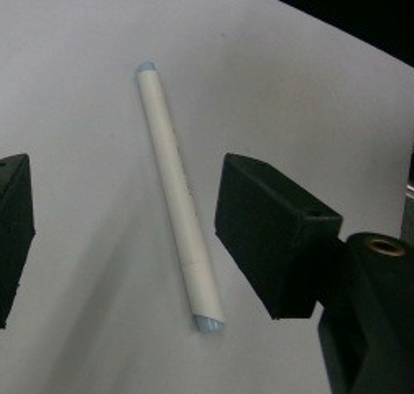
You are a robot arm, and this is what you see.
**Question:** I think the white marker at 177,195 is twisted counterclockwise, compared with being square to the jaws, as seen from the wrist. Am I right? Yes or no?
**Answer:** yes

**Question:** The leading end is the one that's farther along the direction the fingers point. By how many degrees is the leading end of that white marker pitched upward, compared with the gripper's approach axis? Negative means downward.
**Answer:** 48

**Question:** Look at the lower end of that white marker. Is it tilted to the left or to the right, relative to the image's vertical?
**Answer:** right

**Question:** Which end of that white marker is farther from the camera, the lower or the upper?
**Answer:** upper

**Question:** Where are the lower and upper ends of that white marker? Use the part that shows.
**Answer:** 211,331 and 144,62

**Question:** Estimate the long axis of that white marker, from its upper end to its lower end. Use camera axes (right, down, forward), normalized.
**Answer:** x=0.25, y=0.90, z=-0.36

